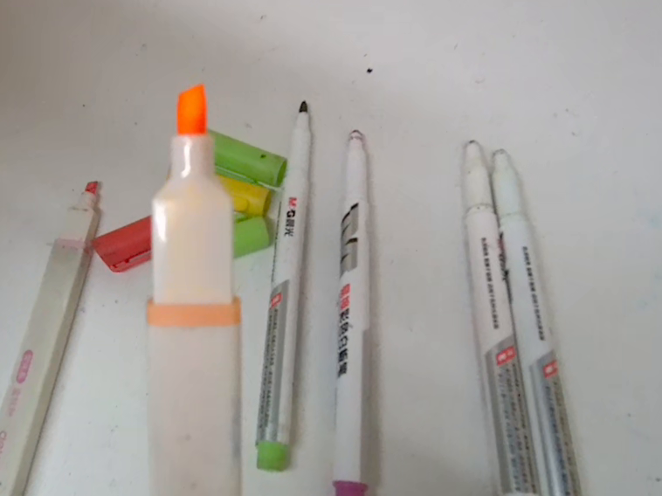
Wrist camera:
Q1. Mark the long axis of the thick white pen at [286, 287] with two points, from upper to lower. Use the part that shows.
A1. [303, 101] and [269, 470]

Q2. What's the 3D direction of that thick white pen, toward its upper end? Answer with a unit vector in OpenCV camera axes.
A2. x=0.06, y=-0.90, z=0.44

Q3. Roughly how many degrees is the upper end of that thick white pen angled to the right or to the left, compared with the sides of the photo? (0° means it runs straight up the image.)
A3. right by 5 degrees

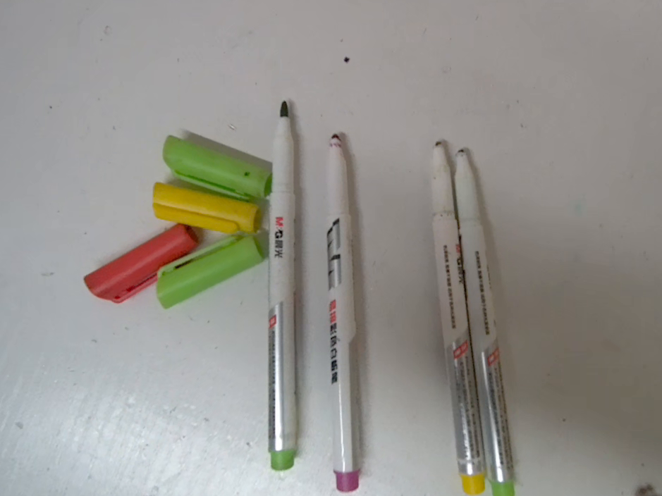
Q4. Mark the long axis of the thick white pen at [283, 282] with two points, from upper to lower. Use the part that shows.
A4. [284, 101] and [282, 469]

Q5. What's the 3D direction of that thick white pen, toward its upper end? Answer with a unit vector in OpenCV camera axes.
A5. x=0.00, y=-0.99, z=0.10

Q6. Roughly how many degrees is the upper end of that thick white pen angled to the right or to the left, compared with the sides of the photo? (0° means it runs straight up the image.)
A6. 0 degrees

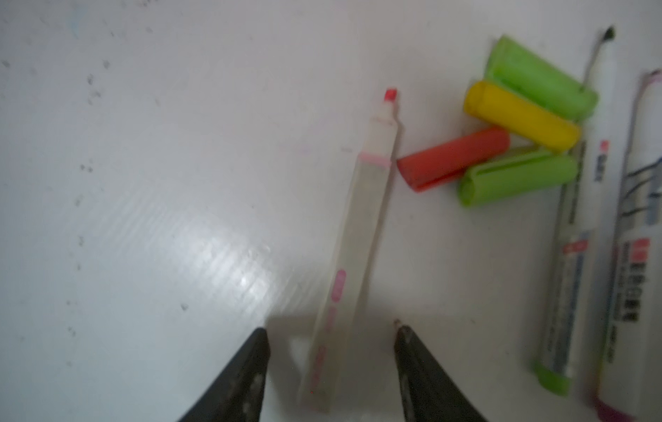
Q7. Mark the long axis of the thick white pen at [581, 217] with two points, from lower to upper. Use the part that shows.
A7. [552, 392] and [613, 26]

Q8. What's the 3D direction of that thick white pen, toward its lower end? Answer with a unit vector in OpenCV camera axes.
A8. x=-0.22, y=0.98, z=-0.01

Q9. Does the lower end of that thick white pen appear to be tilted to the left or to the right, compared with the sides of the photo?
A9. left

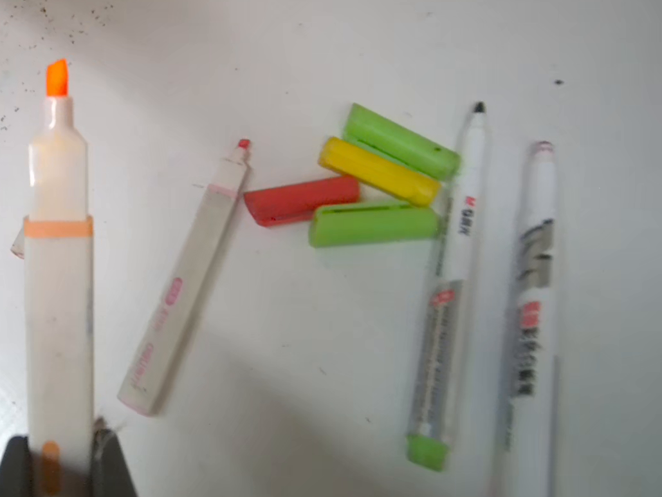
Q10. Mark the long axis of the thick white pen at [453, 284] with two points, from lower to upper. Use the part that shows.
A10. [427, 468] and [479, 102]

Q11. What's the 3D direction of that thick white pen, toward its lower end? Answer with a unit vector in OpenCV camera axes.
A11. x=-0.21, y=0.89, z=-0.41

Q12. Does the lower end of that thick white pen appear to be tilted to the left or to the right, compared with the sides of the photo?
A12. left

